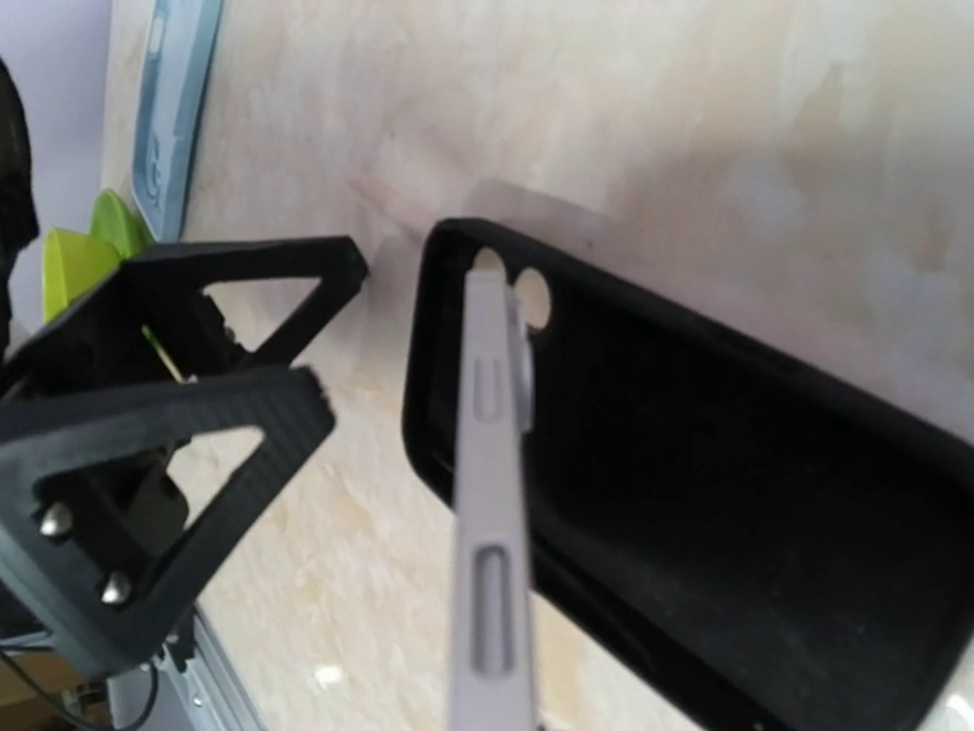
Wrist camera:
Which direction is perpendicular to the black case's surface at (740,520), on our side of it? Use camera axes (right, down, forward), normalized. (-0.78, 0.12, -0.61)
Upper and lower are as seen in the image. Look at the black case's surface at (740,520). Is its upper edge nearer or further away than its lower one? nearer
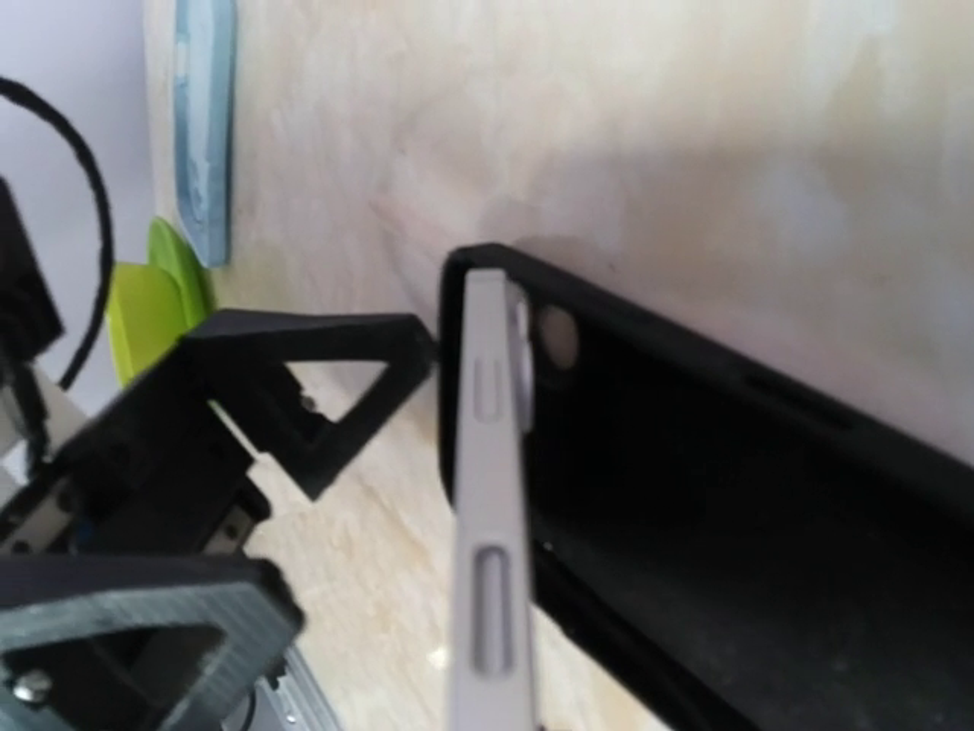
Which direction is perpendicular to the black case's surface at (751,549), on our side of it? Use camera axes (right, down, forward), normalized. (-0.84, 0.22, -0.51)
